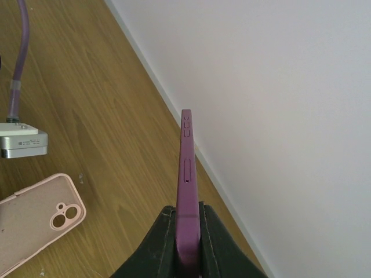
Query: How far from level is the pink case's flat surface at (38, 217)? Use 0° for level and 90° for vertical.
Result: 10°
